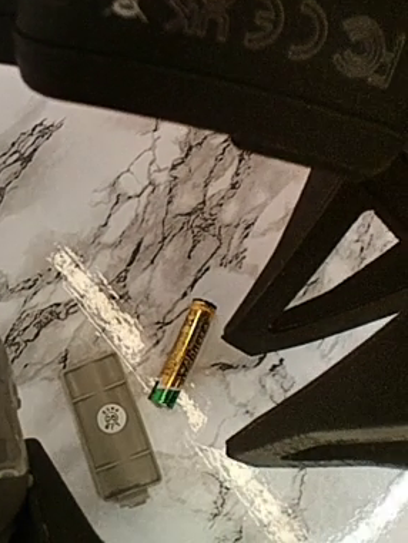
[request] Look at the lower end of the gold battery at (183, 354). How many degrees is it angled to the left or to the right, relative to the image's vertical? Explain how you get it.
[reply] Ends: lower (158, 405); upper (207, 301)
Result: Left by 25°.
